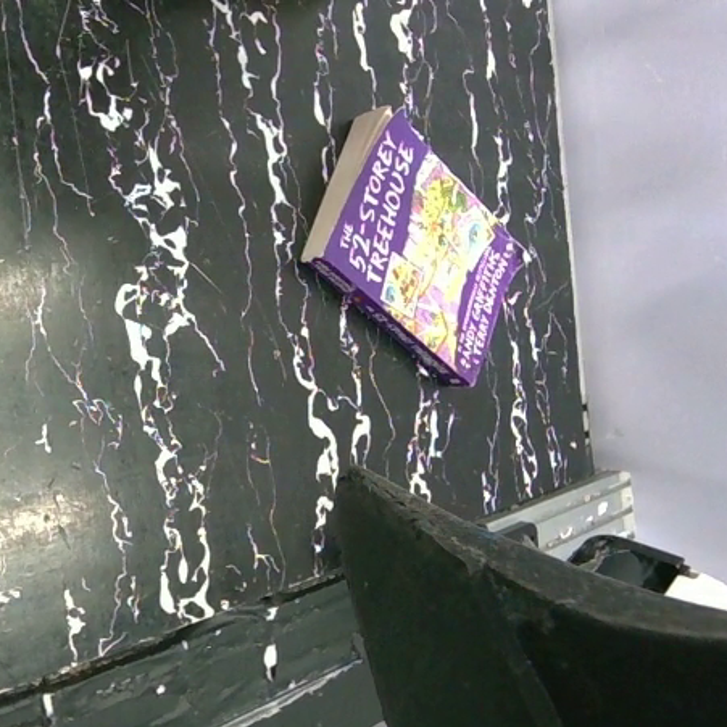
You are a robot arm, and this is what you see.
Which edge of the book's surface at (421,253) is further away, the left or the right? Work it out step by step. Normal (right, down, forward): [0.75, 0.02, -0.66]
Result: right
